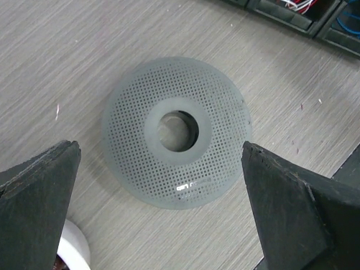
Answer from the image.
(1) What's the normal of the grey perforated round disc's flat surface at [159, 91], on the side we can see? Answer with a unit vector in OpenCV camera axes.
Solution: (0.15, -0.05, -0.99)
